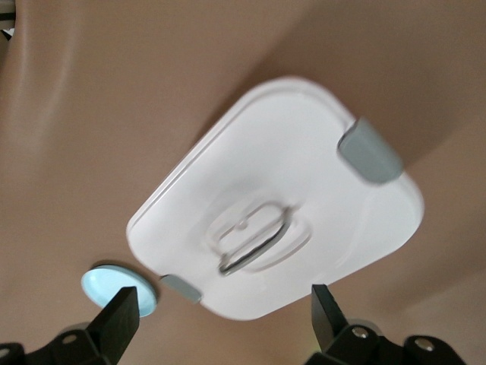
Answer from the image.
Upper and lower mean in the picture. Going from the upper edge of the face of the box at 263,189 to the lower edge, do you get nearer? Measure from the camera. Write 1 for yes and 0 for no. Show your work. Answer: Normal (right, down, forward): [-0.17, 0.53, -0.83]
Result: 0
